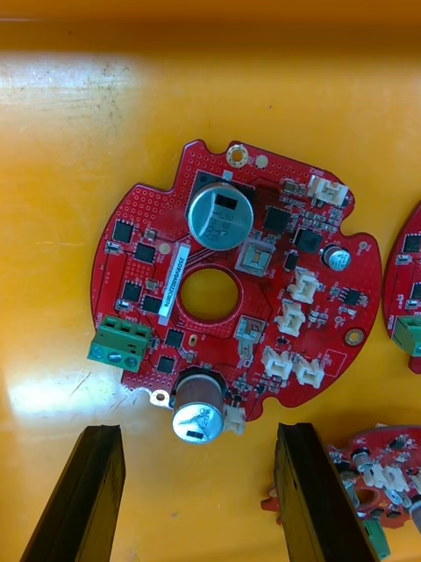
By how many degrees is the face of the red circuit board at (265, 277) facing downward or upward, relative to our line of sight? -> Down by 19°.
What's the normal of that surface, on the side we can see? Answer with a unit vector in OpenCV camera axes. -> [0.00, 0.34, -0.94]
